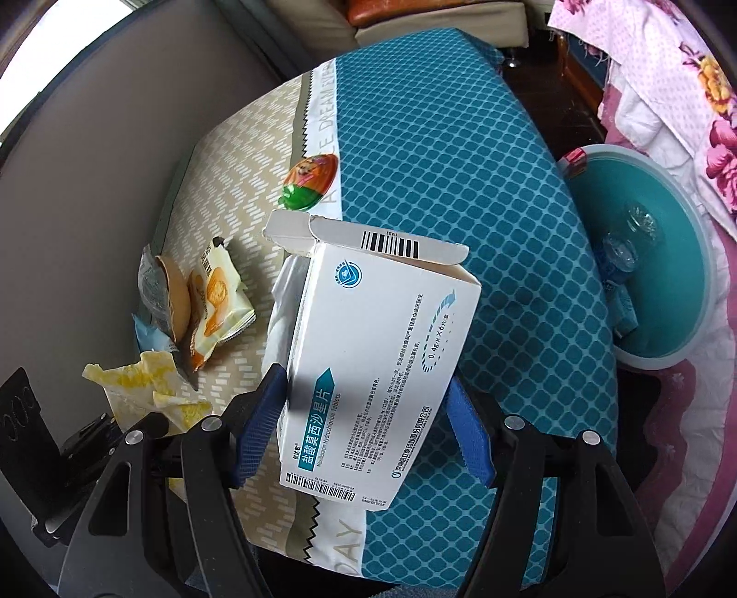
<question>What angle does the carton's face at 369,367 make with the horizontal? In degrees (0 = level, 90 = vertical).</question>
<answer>31 deg</answer>
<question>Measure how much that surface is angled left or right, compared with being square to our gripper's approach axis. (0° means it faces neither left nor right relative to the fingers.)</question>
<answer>Left by 4 deg</answer>
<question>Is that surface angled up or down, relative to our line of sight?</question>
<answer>Down</answer>
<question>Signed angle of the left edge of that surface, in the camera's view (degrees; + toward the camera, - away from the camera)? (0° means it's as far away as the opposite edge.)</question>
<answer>-3</answer>
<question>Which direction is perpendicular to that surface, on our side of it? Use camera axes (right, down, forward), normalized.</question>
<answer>[-0.06, 0.17, -0.98]</answer>
